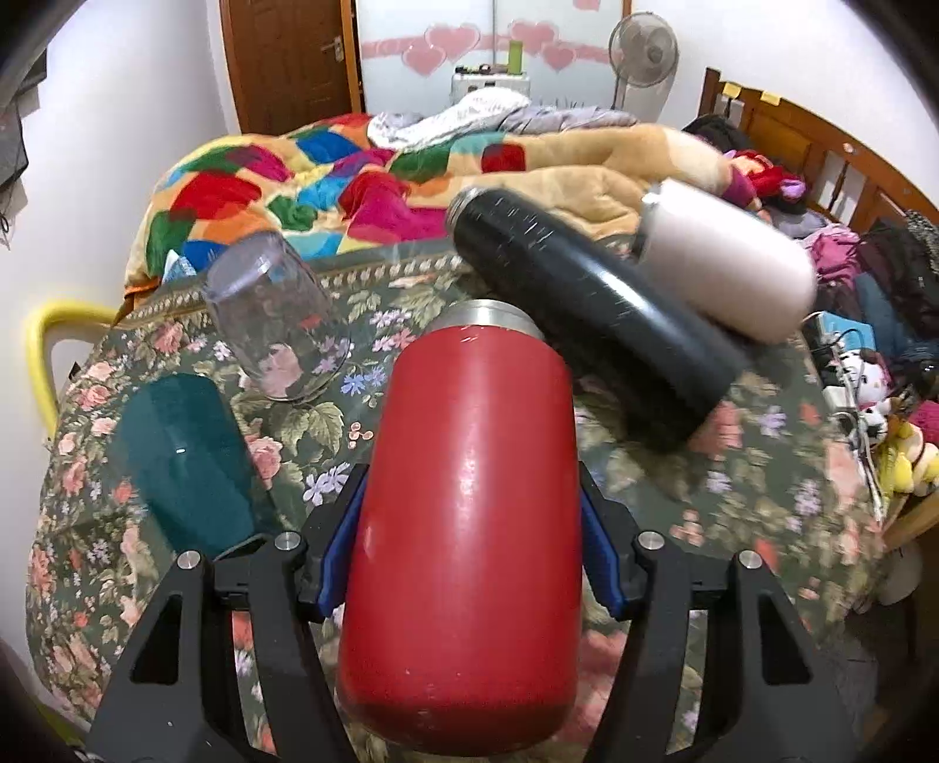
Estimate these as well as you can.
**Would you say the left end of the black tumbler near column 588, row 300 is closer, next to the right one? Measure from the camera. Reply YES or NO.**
NO

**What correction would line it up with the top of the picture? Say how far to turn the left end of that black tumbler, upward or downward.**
Turn it 40 deg downward.

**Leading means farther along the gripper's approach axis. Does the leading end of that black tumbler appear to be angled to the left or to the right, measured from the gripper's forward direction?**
To the left.

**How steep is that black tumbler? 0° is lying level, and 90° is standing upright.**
2 deg.

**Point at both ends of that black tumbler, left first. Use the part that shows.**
column 452, row 201 and column 710, row 414

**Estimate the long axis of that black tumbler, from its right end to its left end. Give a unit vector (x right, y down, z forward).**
(-0.58, -0.68, 0.45)

